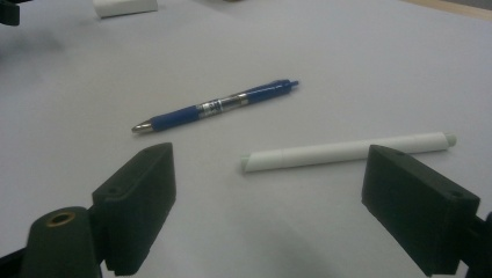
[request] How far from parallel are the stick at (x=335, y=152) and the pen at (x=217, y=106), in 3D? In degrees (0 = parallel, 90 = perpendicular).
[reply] 15°
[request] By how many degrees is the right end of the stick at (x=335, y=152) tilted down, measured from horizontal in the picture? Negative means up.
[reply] -7
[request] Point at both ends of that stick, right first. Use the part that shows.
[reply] (x=456, y=137) and (x=241, y=164)
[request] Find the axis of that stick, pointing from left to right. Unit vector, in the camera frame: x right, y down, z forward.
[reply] (0.99, -0.12, 0.05)
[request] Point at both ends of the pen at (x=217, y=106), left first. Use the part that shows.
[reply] (x=132, y=131) and (x=299, y=82)
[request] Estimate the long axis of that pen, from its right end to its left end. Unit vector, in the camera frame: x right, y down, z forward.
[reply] (-0.93, 0.31, -0.22)
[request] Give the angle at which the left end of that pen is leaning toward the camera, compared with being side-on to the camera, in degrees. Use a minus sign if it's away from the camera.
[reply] 10
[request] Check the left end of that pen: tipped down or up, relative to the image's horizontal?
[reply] down
